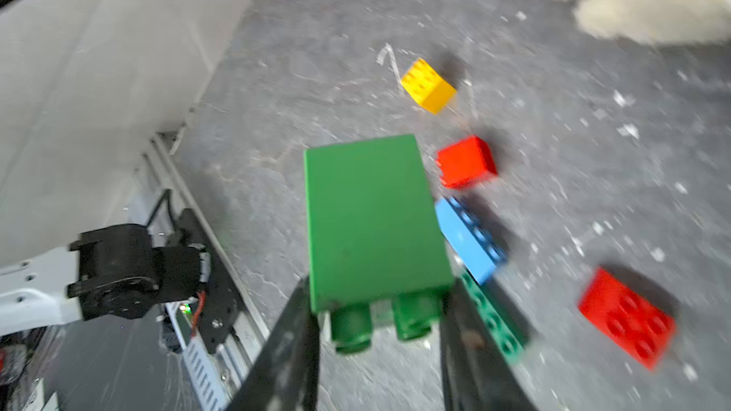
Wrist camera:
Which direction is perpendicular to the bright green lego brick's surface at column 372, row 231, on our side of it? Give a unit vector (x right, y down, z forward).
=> (-0.04, -0.36, -0.93)
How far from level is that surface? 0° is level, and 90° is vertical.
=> 37 deg
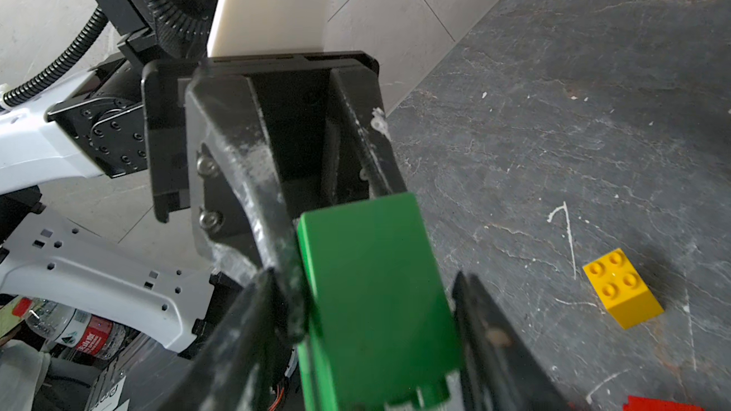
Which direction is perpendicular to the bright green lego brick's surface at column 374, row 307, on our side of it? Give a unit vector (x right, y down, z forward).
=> (0.15, -0.26, -0.95)
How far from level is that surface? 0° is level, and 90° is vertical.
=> 54 deg
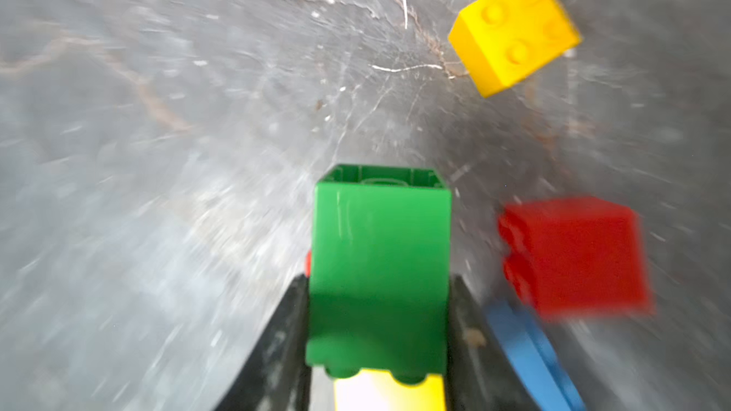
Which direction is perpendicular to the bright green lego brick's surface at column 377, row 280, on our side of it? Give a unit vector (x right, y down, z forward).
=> (-0.07, 0.21, -0.97)
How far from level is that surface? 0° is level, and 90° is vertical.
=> 3 deg
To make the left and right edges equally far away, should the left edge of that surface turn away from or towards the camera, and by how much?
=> turn it towards the camera by 2 deg
